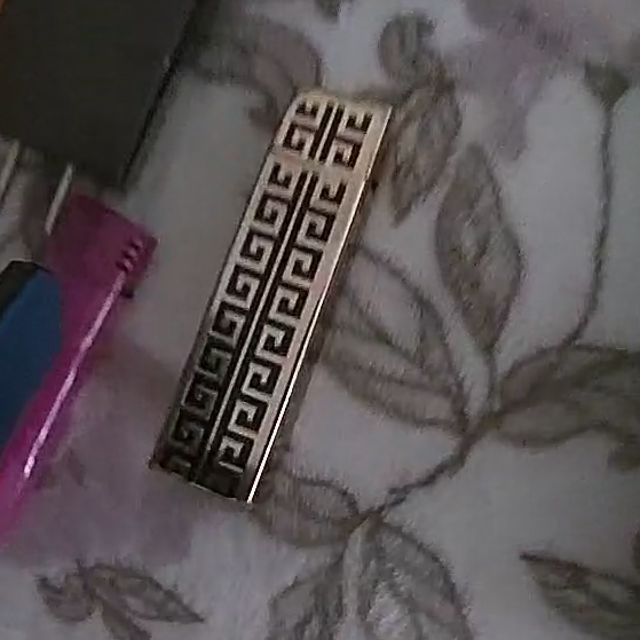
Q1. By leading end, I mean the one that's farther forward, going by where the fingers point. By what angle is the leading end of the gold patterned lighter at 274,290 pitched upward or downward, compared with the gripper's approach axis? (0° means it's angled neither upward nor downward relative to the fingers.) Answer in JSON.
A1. {"direction": "up", "degrees": 51}

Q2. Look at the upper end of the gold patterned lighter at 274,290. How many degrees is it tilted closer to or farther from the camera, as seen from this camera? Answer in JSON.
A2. {"direction": "farther", "degrees": 4}

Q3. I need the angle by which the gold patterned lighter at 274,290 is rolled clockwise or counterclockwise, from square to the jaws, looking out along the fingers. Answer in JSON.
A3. {"direction": "CW", "degrees": 23}

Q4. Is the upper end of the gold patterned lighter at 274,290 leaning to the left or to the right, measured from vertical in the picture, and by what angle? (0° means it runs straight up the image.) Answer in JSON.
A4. {"direction": "right", "degrees": 19}

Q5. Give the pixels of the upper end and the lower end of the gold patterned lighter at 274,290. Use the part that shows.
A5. 345,90 and 204,488

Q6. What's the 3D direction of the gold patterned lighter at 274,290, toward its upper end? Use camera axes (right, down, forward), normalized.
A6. x=0.32, y=-0.95, z=0.04

